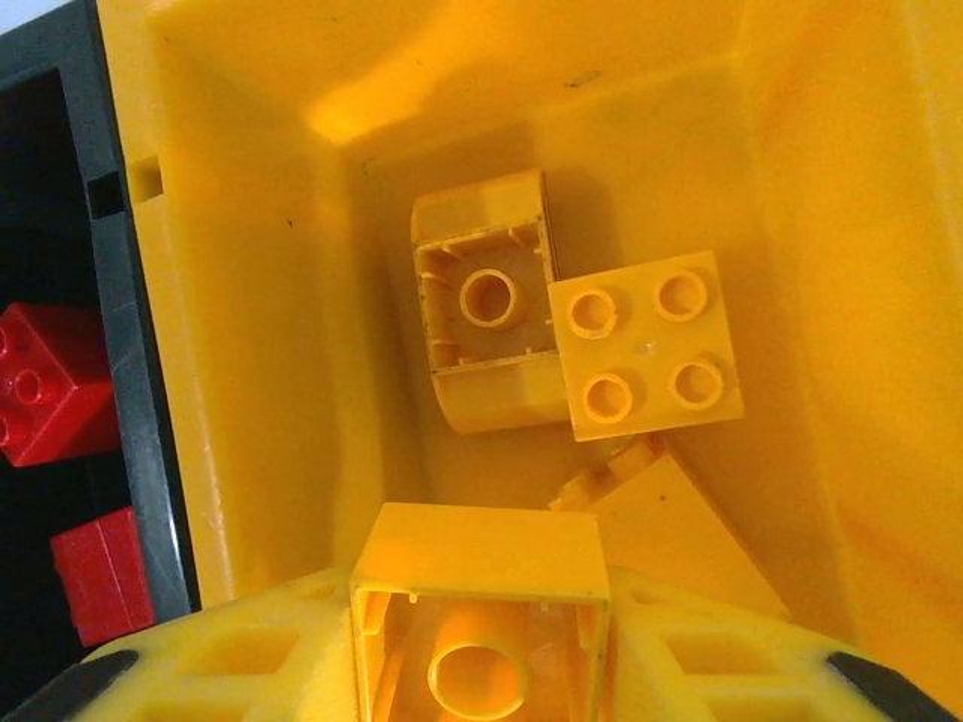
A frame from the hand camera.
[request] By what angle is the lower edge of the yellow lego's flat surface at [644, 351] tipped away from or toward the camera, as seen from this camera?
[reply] 1° away from the camera
